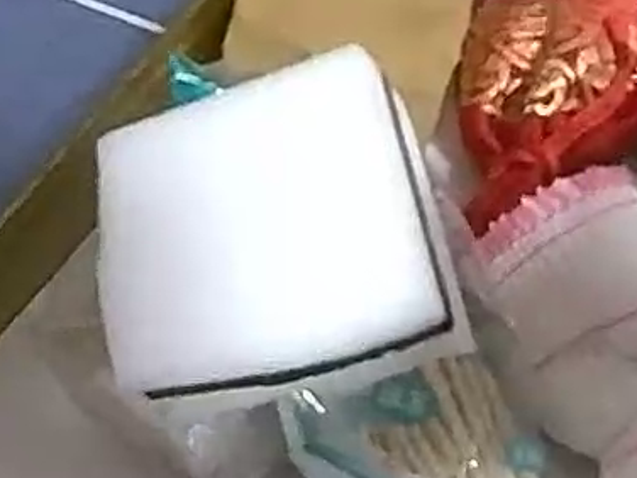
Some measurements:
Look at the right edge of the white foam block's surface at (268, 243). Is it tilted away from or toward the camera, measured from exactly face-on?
Toward
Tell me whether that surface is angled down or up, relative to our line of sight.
Up
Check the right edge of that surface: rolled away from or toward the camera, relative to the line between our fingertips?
Toward
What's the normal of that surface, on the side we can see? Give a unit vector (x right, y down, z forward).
[-0.16, -0.22, -0.96]
